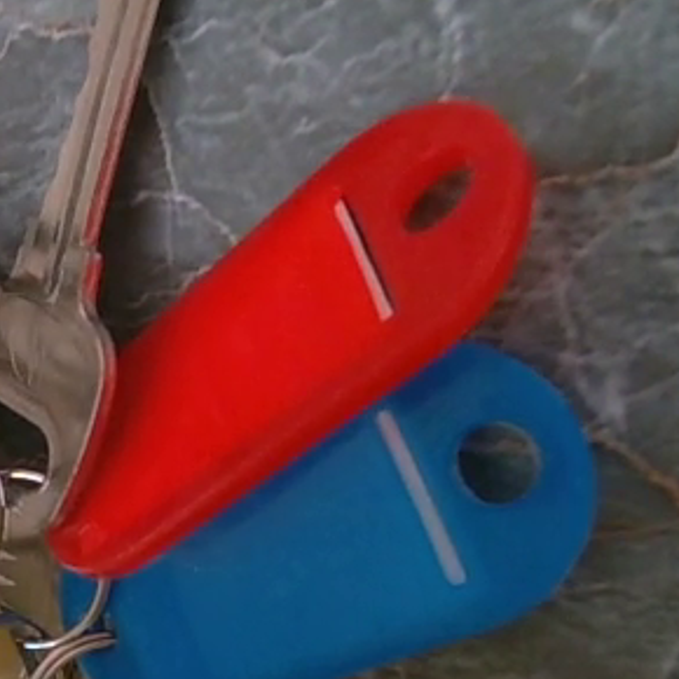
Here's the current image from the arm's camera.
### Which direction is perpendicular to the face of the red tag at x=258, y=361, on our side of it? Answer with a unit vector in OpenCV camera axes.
x=-0.43, y=-0.20, z=-0.88

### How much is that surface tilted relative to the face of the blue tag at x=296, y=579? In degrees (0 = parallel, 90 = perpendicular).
17°

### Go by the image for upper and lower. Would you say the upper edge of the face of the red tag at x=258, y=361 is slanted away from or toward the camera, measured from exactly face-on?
away from the camera

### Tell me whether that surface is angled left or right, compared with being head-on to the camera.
left

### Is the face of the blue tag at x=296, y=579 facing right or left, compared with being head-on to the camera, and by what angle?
21° left

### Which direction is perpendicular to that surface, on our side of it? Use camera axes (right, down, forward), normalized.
x=-0.29, y=0.04, z=-0.96

